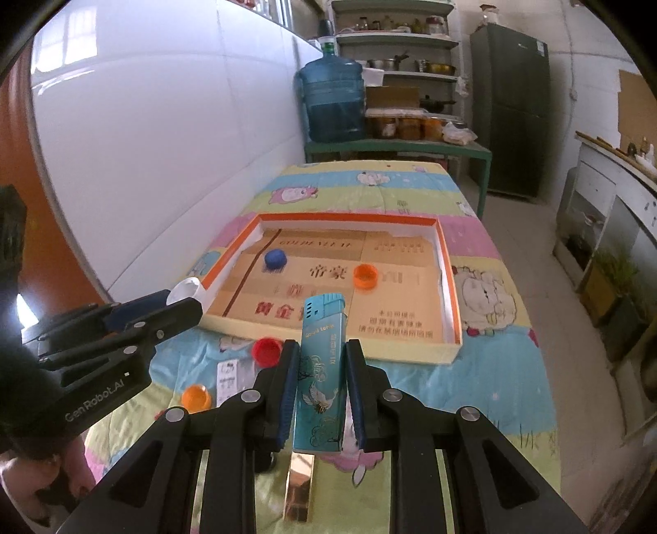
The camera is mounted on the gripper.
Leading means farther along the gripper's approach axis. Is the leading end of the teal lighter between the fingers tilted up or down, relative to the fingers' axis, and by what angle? 39° up.
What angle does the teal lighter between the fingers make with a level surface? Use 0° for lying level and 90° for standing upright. 12°.
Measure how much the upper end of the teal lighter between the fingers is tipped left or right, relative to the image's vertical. 2° right.
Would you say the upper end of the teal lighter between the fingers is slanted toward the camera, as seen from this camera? No.
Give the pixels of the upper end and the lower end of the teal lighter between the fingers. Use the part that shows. x=324, y=293 and x=318, y=454
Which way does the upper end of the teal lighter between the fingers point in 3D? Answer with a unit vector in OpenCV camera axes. [0.02, -0.78, 0.63]
